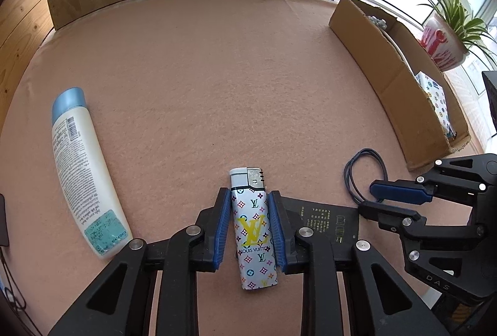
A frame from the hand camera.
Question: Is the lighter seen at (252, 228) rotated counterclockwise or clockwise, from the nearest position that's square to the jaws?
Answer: counterclockwise

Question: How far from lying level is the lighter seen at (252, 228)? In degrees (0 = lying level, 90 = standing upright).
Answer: 1°

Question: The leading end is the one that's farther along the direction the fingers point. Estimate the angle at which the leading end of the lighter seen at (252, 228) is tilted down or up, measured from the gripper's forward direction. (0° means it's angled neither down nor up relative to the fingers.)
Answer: 53° up

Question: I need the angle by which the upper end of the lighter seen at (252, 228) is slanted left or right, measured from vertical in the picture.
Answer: 8° left

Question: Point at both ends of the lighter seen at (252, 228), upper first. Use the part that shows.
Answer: (243, 167) and (262, 288)

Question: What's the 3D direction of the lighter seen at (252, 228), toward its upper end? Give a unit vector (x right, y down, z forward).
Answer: x=-0.14, y=-0.96, z=0.25

